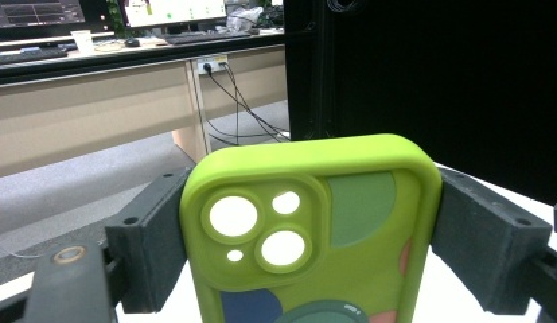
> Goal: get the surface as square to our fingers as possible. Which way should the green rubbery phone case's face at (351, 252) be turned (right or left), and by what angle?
turn it 6° left
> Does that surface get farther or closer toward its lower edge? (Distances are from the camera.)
farther
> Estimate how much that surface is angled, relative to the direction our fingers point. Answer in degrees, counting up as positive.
-1
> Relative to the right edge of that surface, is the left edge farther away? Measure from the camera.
no
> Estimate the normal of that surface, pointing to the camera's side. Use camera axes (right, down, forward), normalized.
x=0.09, y=0.31, z=-0.95
